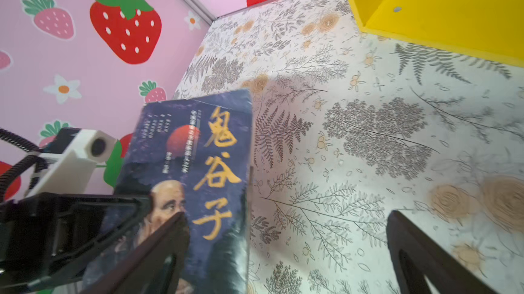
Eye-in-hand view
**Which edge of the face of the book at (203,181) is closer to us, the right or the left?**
Right.

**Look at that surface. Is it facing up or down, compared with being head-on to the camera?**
Up.

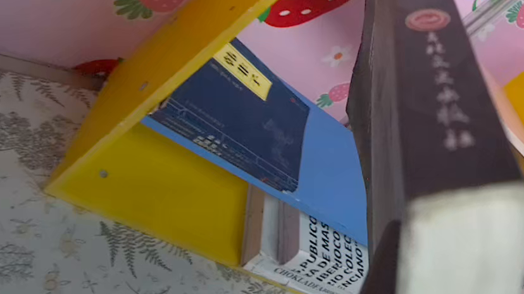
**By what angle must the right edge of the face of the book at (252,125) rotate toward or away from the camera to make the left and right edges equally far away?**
Turn it 44° toward the camera.

